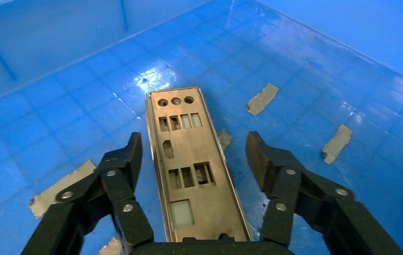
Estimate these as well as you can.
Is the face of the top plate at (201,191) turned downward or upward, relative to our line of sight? upward
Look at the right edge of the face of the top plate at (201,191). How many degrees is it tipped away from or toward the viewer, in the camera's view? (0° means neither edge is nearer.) 6° away from the viewer
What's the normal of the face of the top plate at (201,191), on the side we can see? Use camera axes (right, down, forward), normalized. [0.09, -0.59, -0.80]
